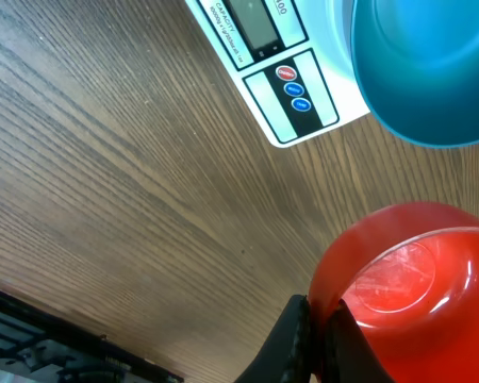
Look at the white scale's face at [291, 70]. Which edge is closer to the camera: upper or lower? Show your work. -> Normal (right, down, forward): x=-0.01, y=0.69, z=-0.72
Result: Upper.
